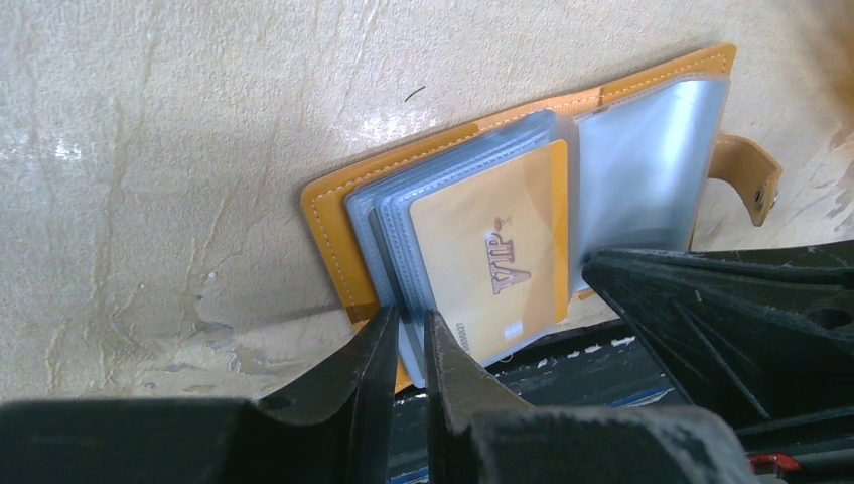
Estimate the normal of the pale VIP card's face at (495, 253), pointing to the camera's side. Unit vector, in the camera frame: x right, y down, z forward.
[0.39, 0.49, -0.78]
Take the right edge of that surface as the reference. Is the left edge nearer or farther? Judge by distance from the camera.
nearer
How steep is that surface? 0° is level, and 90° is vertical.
2°
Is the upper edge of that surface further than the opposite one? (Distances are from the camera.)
no
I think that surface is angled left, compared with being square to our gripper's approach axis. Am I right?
no
